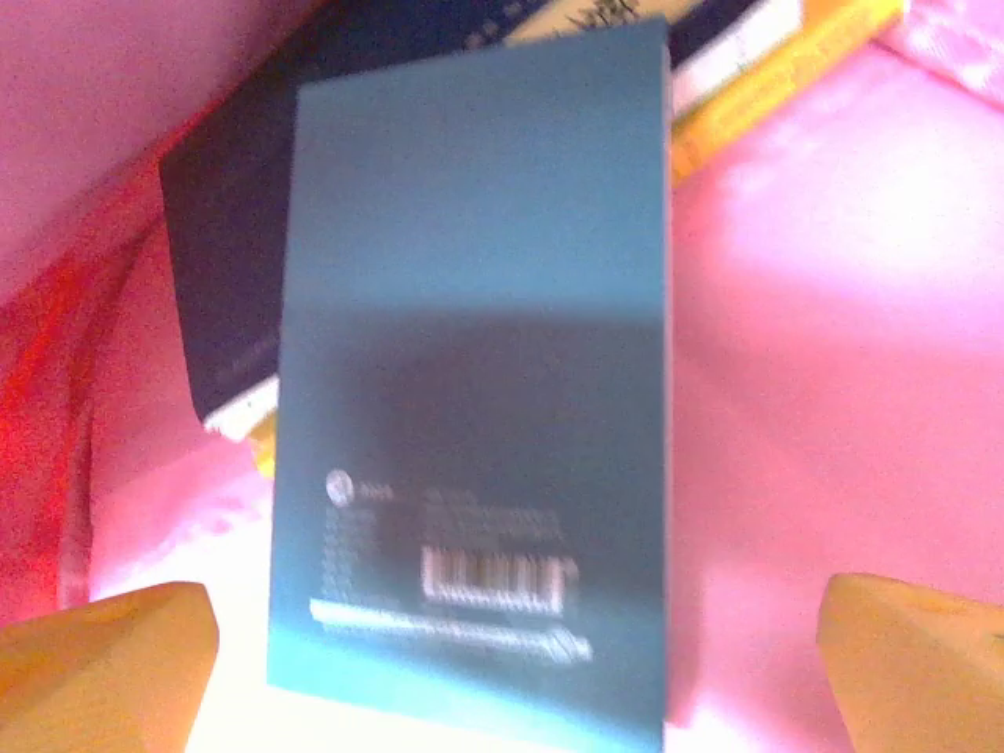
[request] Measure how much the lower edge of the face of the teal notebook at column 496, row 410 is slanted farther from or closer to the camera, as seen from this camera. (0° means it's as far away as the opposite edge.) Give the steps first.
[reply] Normal (right, down, forward): (-0.34, -0.11, -0.93)
Result: 4 deg closer
